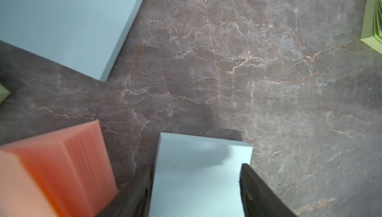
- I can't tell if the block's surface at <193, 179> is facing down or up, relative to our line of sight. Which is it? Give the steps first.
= Normal (right, down, forward): [0.23, 0.19, -0.96]
Result: down
